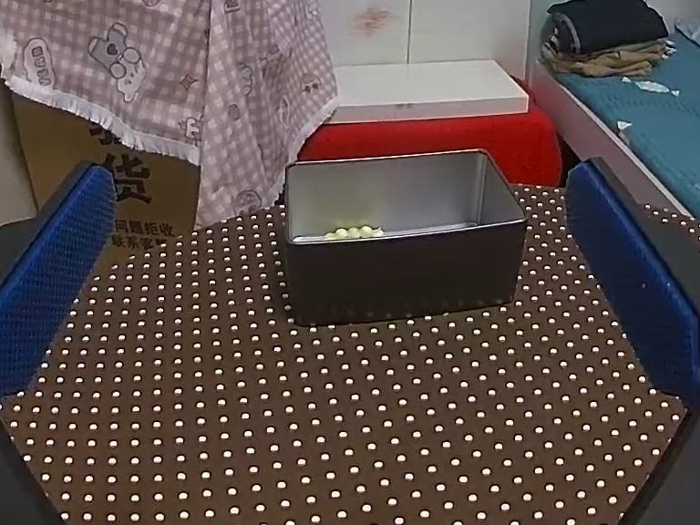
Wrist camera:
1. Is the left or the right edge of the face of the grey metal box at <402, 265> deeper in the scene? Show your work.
Normal (right, down, forward): (0.10, 0.64, -0.76)
Result: The right edge
